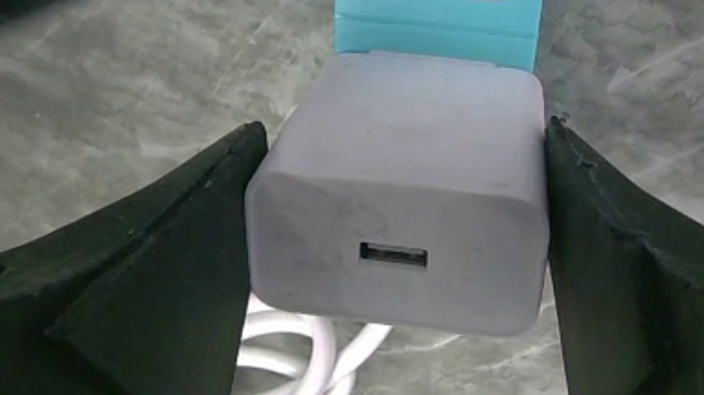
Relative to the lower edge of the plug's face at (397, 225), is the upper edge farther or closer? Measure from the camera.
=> closer
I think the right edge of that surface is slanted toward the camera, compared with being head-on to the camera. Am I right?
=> yes
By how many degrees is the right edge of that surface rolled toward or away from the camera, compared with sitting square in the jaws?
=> 6 degrees toward
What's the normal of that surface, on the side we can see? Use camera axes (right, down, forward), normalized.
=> [-0.20, 0.51, -0.84]
